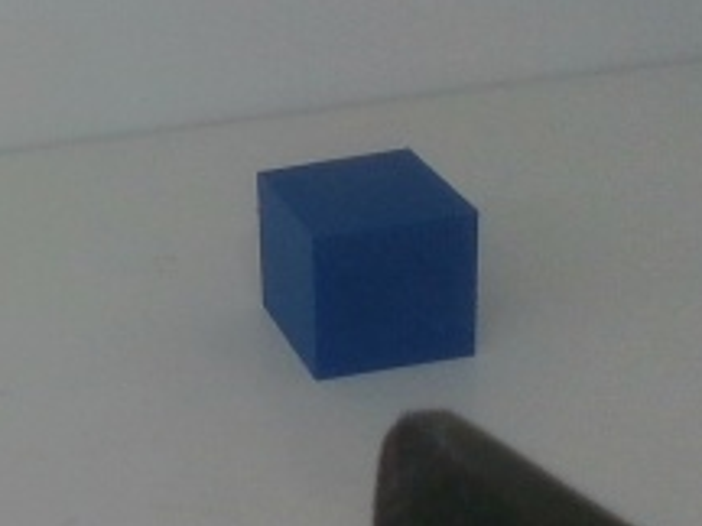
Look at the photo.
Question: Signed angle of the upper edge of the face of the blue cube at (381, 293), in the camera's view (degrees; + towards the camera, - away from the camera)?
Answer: 33

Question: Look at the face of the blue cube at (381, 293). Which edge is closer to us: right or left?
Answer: the left edge

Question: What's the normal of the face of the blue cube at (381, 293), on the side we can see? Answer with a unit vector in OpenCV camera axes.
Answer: x=0.35, y=0.48, z=-0.80

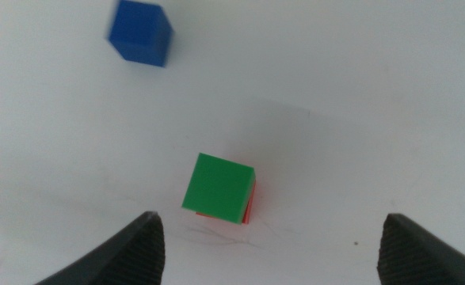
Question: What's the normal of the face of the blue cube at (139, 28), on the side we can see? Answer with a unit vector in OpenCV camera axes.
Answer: x=-0.03, y=-0.12, z=-0.99

